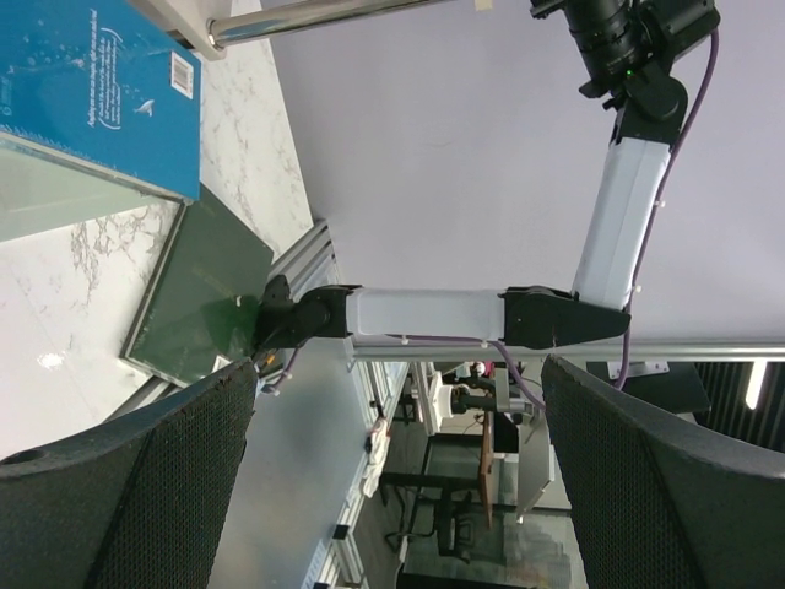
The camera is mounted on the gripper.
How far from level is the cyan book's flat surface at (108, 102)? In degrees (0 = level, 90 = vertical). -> 1°
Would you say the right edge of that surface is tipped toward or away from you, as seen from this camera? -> Away from me
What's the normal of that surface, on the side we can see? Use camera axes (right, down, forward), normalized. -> x=0.96, y=-0.02, z=-0.28
